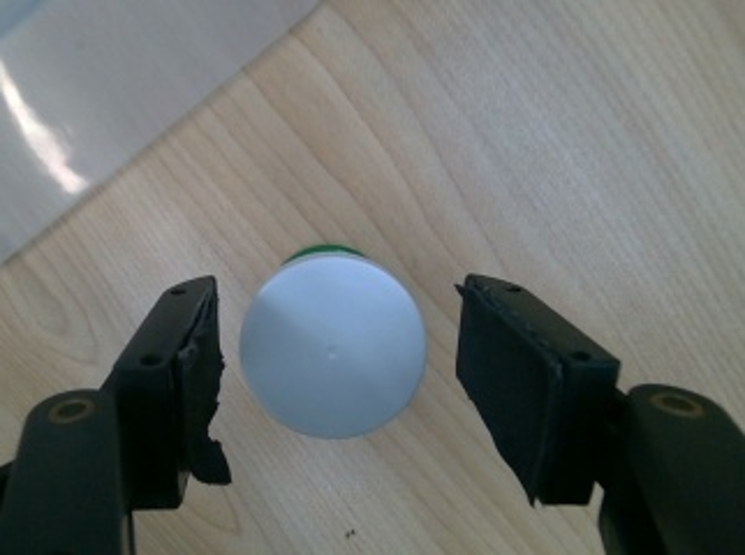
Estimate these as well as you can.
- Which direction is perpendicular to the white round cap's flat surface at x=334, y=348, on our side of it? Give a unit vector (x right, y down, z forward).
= (0.12, 0.11, -0.99)
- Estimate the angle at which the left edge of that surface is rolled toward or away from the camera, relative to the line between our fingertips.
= 2 degrees away.
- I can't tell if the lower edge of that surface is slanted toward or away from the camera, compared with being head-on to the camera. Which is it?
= Away.
